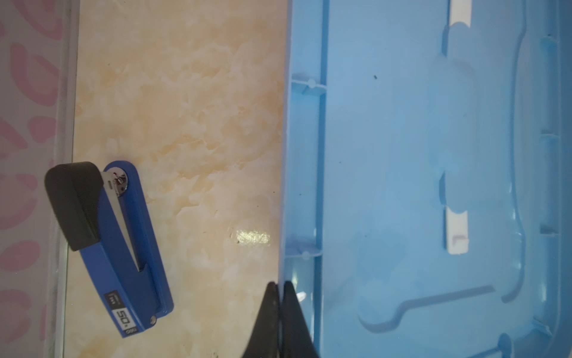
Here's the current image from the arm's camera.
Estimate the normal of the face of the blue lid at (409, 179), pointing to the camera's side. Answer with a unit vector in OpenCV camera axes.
[0.29, 0.00, -0.96]
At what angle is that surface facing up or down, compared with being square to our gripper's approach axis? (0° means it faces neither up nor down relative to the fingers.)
Up by 27°
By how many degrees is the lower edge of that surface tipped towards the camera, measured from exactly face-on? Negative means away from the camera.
0
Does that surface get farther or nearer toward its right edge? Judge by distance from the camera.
Farther
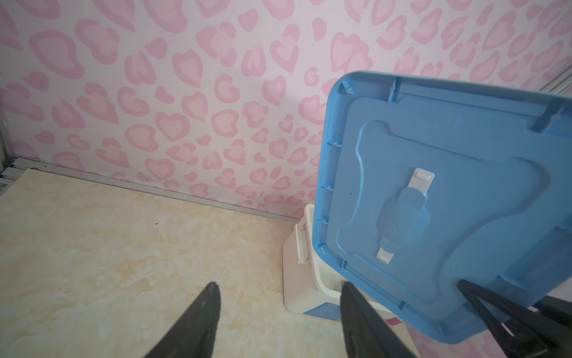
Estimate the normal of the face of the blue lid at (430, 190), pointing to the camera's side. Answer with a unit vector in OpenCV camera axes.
[-0.61, 0.46, -0.65]
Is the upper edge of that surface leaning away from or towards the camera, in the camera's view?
Towards
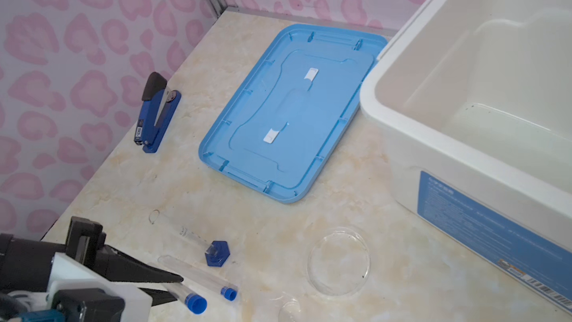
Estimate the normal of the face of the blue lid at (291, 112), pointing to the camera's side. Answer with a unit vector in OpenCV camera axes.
[-0.34, -0.57, -0.74]
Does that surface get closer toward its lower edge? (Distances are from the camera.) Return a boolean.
True
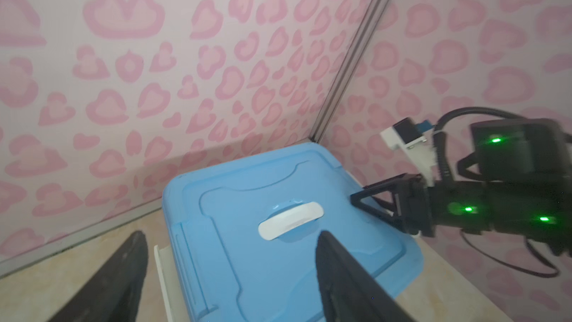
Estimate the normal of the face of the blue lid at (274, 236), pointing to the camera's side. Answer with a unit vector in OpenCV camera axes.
[0.33, -0.68, -0.65]
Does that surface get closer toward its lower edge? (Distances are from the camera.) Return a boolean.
True
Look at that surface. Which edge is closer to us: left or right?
Left
